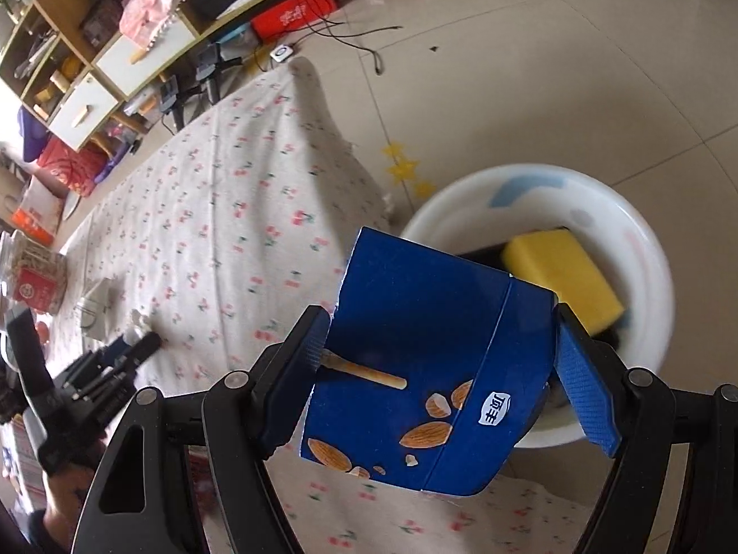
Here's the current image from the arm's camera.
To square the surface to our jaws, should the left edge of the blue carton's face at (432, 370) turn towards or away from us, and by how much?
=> Turn it away from us by 4 deg
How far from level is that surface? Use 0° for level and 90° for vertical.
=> 22 deg
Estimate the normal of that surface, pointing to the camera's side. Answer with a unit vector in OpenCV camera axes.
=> [-0.13, 0.03, -0.99]
